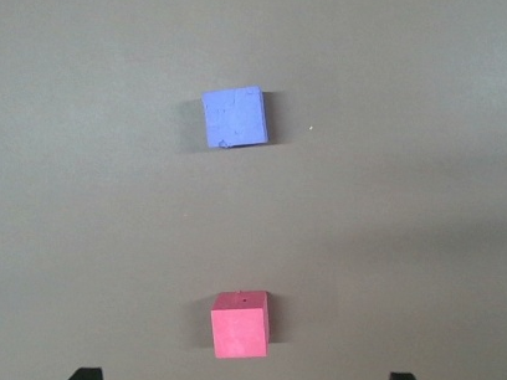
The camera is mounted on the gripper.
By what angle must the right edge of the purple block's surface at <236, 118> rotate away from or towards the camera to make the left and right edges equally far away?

Turn it away from the camera by 6°.

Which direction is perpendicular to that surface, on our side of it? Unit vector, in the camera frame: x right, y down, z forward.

[-0.08, 0.15, -0.99]

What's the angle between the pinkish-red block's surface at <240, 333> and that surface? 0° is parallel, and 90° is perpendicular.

2°.

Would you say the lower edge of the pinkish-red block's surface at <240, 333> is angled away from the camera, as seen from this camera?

Yes.

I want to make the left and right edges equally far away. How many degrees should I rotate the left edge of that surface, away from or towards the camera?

Turn it towards the camera by 7°.

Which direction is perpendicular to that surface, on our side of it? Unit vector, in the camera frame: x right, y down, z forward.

[-0.09, 0.11, -0.99]

